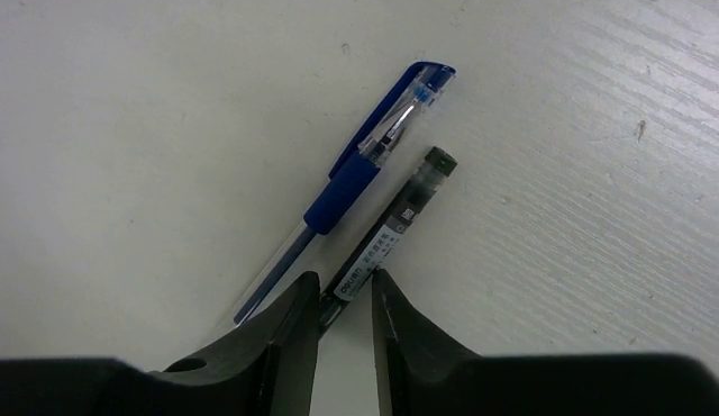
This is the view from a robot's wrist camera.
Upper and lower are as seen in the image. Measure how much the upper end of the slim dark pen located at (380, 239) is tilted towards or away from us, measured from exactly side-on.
towards us by 17°
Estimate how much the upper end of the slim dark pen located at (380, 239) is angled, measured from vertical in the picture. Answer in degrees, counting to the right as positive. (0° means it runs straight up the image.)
37
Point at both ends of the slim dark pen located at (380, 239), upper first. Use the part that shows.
(446, 152) and (313, 326)
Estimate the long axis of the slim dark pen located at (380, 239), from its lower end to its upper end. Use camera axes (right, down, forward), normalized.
(0.57, -0.78, -0.25)
